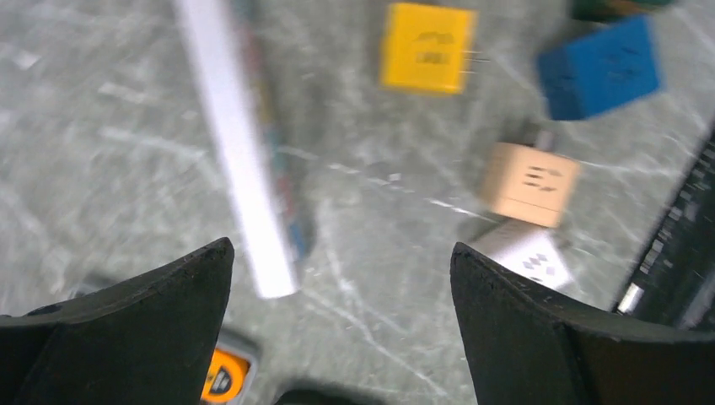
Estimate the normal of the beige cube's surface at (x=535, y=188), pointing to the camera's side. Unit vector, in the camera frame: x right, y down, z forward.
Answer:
[-0.04, 0.20, -0.98]
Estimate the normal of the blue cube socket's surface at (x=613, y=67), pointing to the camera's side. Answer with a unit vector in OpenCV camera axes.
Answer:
[-0.02, 0.21, -0.98]
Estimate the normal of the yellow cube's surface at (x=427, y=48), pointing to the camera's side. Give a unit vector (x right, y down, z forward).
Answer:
[-0.02, 0.21, -0.98]
